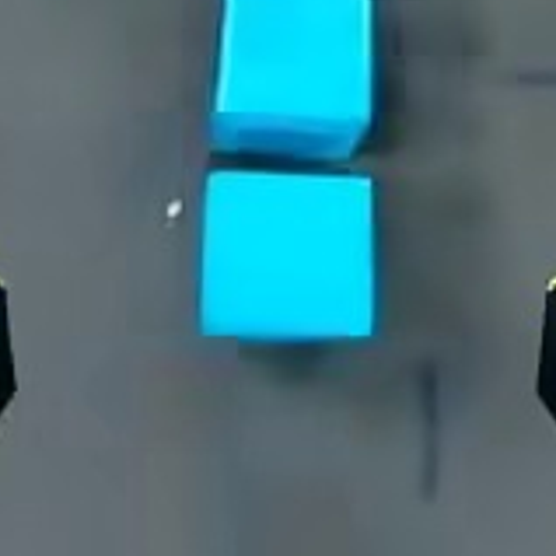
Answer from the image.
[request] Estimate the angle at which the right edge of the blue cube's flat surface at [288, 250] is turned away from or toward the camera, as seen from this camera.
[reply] away by 8 degrees
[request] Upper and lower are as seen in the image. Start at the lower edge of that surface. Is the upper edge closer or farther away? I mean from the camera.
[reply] farther away
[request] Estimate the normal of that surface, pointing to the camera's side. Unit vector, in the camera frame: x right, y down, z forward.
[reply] [0.12, -0.12, -0.98]
